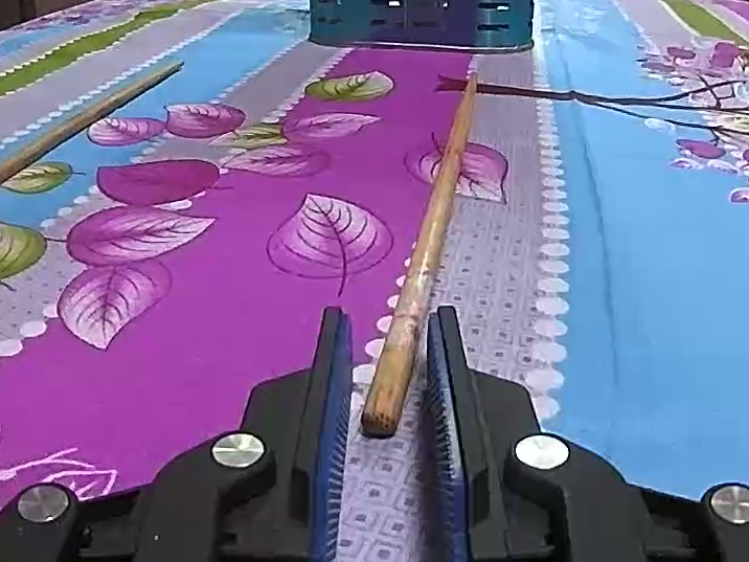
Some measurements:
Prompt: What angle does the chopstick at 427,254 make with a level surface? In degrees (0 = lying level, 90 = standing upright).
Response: 0 degrees

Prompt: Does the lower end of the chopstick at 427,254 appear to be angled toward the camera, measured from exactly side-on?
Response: Yes

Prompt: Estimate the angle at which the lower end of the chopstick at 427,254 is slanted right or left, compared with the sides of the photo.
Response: Left by 15 degrees

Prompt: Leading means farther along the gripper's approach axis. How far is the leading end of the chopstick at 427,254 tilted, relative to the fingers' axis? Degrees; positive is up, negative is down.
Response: 8

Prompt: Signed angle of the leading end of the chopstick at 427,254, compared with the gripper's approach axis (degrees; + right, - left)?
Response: 12

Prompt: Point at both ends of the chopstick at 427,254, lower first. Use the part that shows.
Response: 375,438 and 475,69

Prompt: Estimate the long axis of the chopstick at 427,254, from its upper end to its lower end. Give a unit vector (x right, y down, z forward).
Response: x=-0.21, y=0.55, z=-0.81

